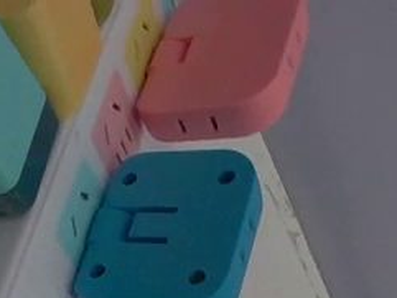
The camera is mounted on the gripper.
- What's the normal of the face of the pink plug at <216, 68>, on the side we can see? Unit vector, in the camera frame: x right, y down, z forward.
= (-0.28, -0.69, -0.67)
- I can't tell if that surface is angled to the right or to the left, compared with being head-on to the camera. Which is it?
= Left.
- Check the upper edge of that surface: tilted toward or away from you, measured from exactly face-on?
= Away.
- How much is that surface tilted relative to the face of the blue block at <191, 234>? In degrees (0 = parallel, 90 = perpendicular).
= 3 degrees.
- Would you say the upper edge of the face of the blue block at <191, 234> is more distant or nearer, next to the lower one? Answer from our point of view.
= More distant.
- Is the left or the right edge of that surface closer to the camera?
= Right.
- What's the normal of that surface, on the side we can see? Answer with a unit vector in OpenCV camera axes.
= (-0.24, -0.67, -0.70)
